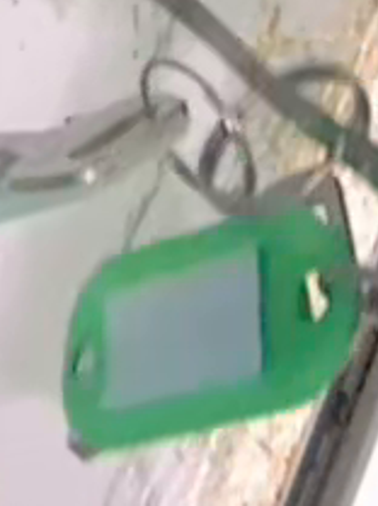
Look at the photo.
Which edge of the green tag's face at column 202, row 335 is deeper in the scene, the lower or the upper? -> lower
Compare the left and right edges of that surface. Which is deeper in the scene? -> right
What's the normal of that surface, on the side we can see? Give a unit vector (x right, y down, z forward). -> [0.27, 0.14, -0.95]
